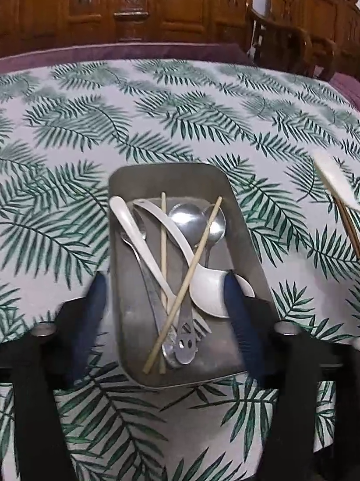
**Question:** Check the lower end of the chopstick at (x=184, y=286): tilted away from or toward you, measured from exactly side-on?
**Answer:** Toward me.

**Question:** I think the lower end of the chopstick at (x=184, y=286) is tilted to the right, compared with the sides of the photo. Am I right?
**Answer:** No.

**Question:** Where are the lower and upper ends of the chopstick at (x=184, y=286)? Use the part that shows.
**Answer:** (x=145, y=373) and (x=220, y=196)

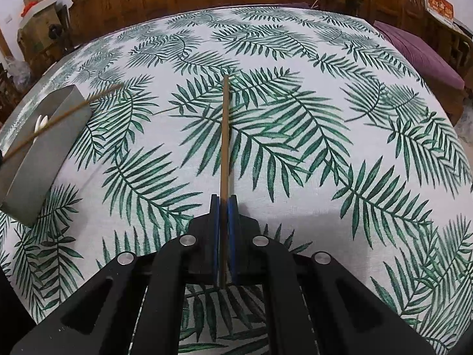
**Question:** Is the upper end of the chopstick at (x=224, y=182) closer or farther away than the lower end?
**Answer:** Farther away.

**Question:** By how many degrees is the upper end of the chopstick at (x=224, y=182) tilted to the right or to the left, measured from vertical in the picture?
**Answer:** 1° to the right.

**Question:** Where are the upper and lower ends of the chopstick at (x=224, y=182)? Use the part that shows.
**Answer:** (x=225, y=74) and (x=222, y=288)

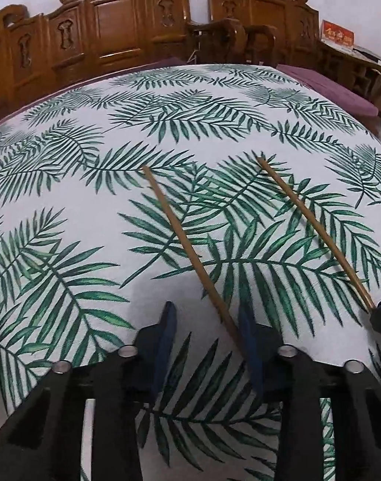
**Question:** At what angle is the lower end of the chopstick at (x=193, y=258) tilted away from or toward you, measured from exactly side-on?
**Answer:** 33° toward me.

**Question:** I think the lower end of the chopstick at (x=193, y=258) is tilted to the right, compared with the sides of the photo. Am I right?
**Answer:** Yes.

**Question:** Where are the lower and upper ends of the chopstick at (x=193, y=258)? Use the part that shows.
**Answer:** (x=245, y=350) and (x=144, y=165)

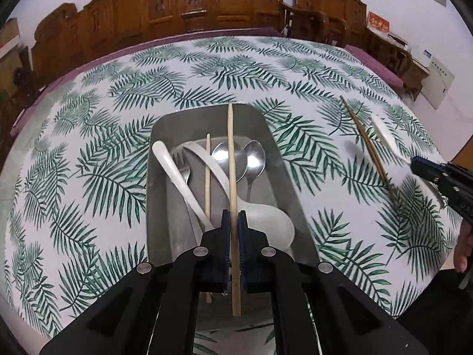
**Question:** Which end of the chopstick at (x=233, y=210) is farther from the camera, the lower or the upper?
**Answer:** The upper end.

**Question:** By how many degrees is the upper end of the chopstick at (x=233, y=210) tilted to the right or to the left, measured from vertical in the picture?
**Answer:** 2° to the left.

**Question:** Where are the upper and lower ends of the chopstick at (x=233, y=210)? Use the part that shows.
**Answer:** (x=229, y=103) and (x=237, y=316)

